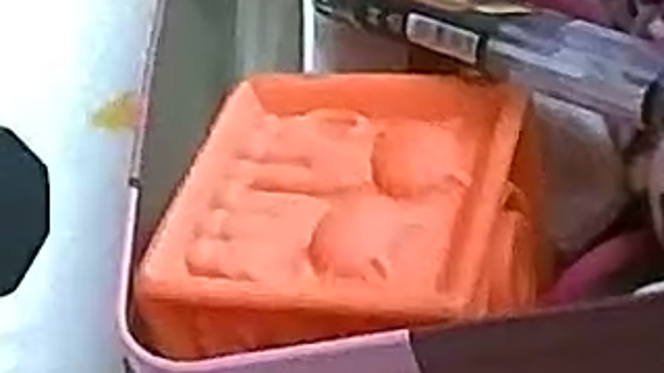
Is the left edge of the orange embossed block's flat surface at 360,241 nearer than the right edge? No
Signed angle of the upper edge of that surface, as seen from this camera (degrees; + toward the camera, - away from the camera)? -47
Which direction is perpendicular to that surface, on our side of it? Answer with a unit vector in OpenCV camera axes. x=-0.15, y=-0.75, z=-0.64
